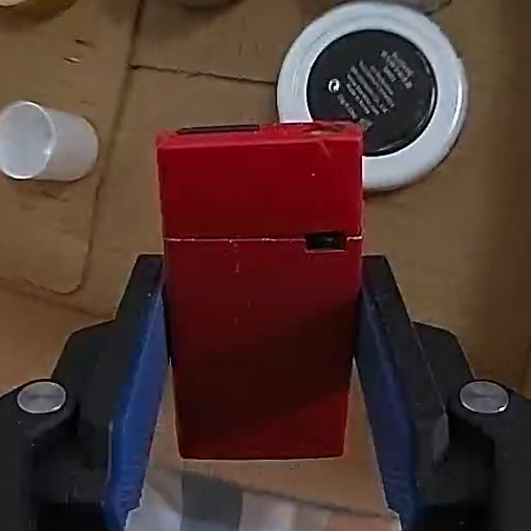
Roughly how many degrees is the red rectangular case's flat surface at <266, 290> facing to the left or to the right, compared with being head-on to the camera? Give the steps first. Normal (right, down, forward): [0.00, 0.38, -0.93]
Result: 0 deg
